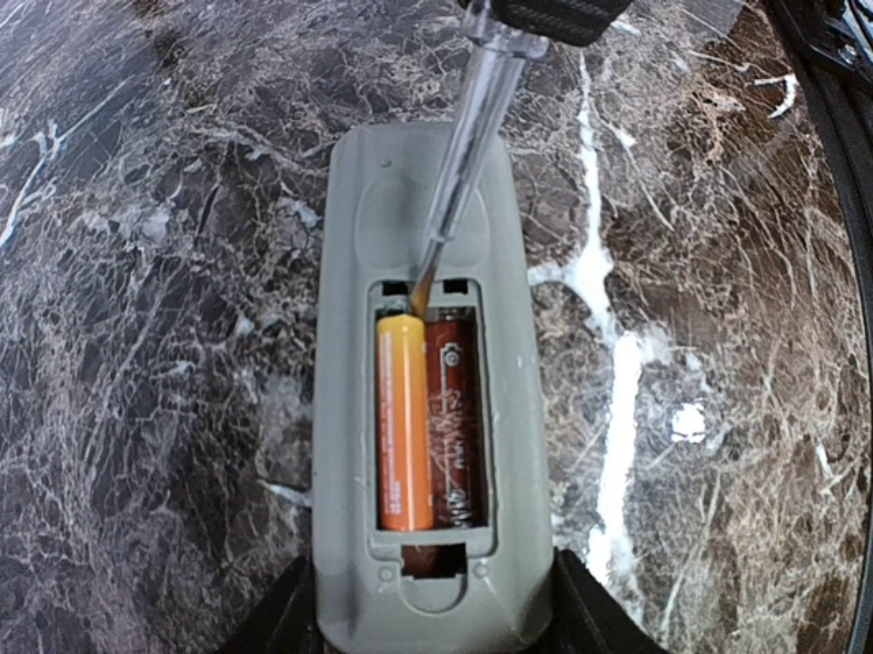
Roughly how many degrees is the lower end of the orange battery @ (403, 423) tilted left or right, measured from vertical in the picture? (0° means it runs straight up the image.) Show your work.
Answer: Ends: lower (405, 531); upper (402, 315)
Result: right by 1 degree
